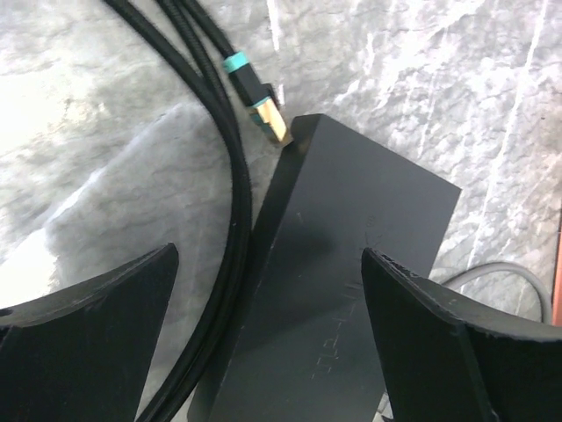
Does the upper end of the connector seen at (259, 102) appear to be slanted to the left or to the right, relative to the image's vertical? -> To the left
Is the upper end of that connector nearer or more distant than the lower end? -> Nearer
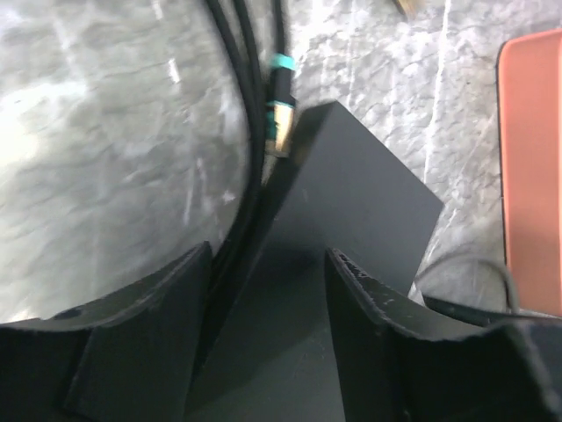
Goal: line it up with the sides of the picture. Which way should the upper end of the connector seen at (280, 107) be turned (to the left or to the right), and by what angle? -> Turn it to the left by 2°
